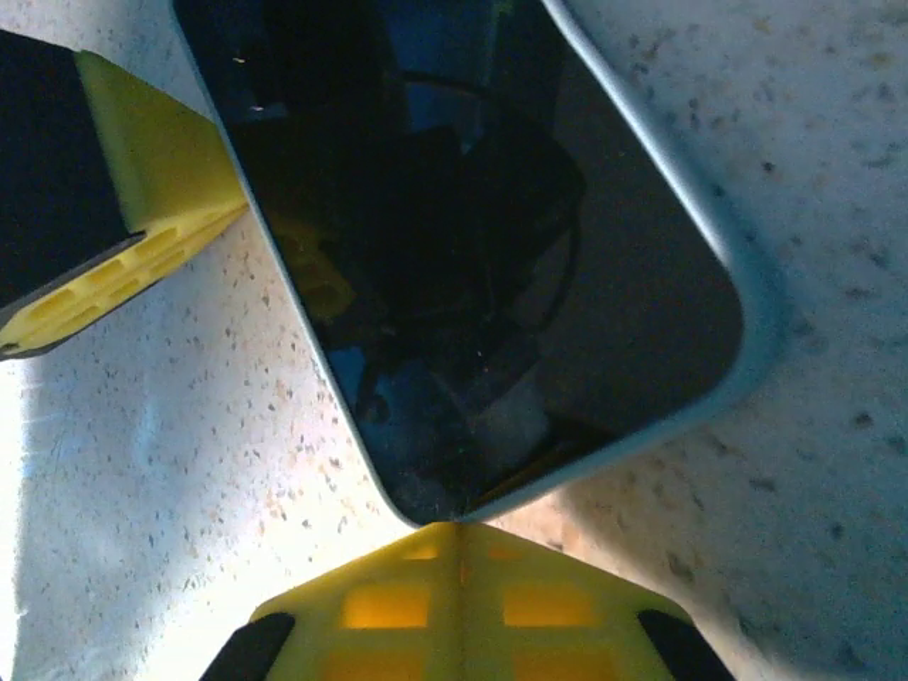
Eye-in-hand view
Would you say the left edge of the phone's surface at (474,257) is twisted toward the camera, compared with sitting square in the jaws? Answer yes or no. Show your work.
Normal (right, down, forward): x=-0.58, y=0.10, z=-0.81
Line between the fingertips: x=1.00, y=-0.01, z=-0.01
Result: No.
